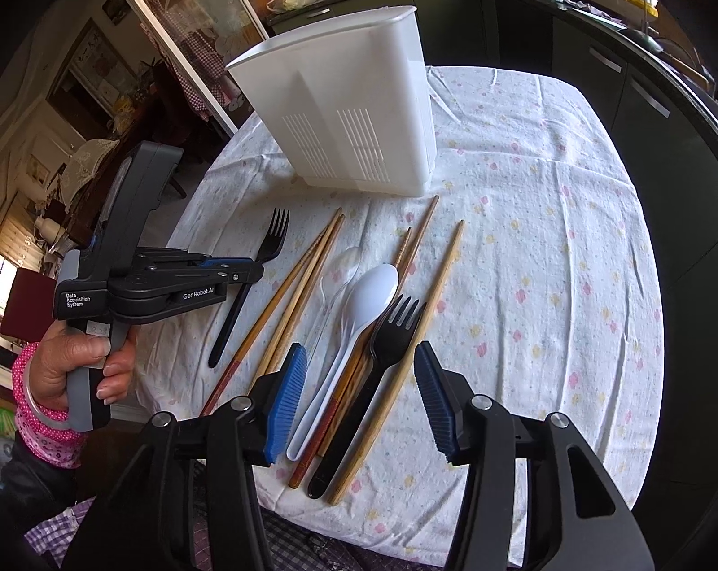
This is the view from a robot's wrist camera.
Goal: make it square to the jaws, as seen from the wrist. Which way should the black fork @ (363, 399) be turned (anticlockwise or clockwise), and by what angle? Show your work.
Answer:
Ends: upper (410, 297); lower (311, 498)
Axis, lower to upper (right, down, forward): [0.42, -0.89, 0.18]
Fingers: [-0.01, -0.26, 0.97]
Result: turn it anticlockwise by 27°
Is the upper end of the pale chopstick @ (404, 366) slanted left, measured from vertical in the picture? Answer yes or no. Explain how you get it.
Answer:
Ends: upper (462, 220); lower (330, 504)
Result: no
